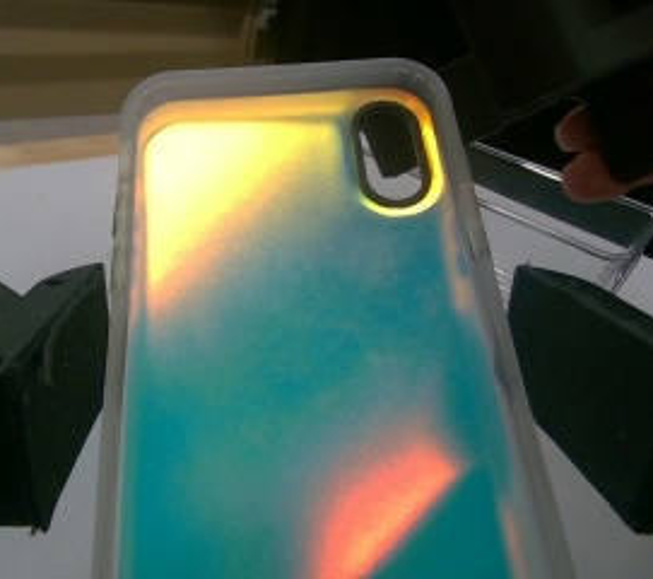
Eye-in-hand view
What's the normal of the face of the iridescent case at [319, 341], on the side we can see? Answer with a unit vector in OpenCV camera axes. x=0.07, y=-0.36, z=-0.93
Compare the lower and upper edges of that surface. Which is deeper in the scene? The upper edge.
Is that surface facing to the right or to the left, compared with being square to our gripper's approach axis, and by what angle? 4 deg to the left.
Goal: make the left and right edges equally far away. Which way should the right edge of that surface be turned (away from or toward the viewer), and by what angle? Turn it 4 deg toward the viewer.
